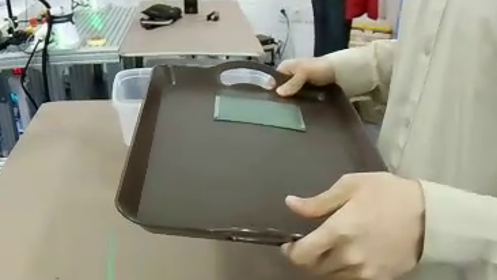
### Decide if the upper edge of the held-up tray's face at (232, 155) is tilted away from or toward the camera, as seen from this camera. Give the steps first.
Normal (right, down, forward): x=0.14, y=-0.86, z=-0.48
Result: Away from the camera.

